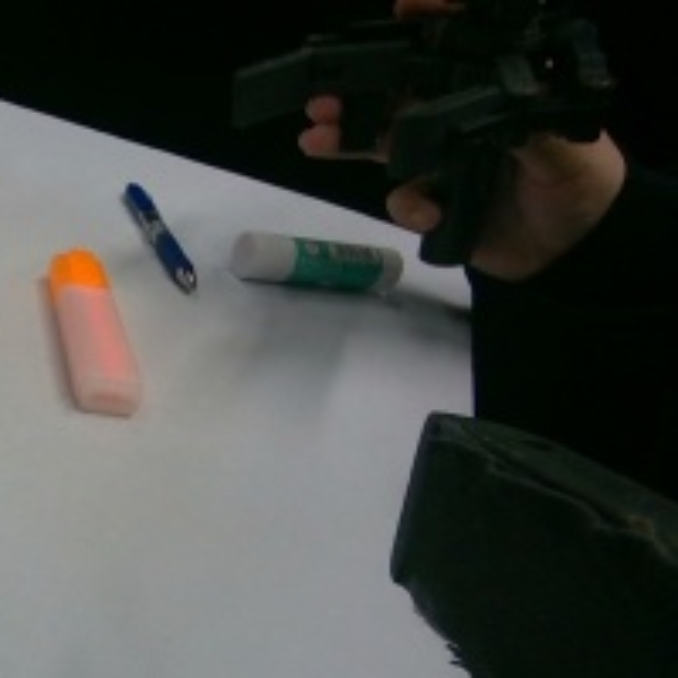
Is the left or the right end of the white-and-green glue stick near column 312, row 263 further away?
right
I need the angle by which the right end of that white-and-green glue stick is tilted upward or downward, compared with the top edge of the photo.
down by 7 degrees
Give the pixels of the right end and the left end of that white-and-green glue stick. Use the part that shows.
column 402, row 274 and column 230, row 253
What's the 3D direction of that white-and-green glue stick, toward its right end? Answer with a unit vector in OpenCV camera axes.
(0.79, 0.10, 0.61)
